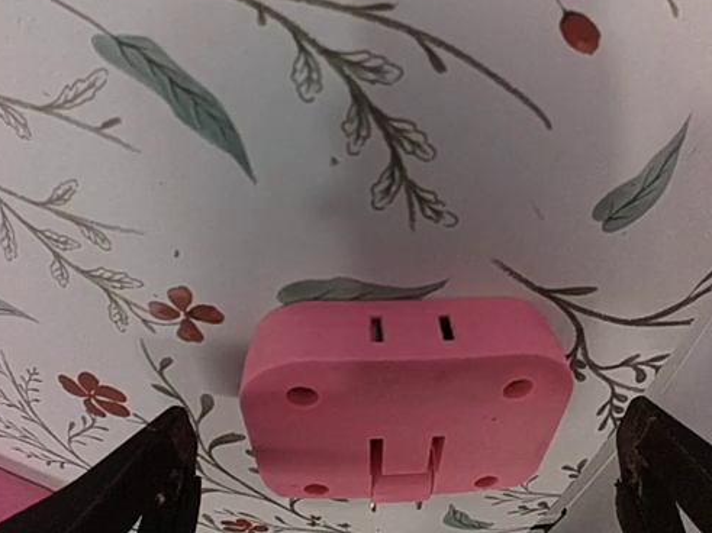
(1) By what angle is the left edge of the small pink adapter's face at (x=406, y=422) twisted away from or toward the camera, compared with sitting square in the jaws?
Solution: 4° toward the camera
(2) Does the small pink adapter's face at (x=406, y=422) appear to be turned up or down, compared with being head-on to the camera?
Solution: down
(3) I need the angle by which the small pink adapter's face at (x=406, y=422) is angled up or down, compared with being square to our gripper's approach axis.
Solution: 1° down
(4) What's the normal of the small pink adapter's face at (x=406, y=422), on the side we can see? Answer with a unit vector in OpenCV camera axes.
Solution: x=0.01, y=0.58, z=-0.81
